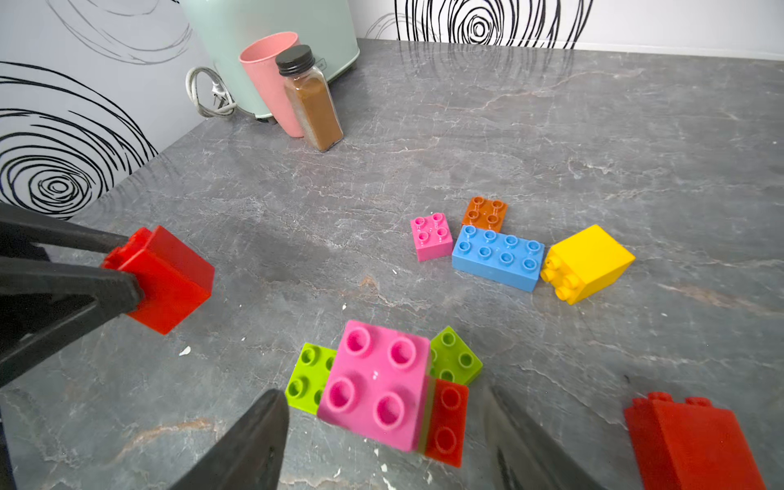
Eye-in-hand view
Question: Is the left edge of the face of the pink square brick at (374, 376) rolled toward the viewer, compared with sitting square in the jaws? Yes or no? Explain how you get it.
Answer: Normal (right, down, forward): [-0.14, -0.55, -0.82]
Line between the fingertips: [1.00, 0.01, 0.02]
Result: no

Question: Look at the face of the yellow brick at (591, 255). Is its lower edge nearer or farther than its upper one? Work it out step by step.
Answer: Normal (right, down, forward): [-0.19, -0.59, -0.79]
Result: nearer

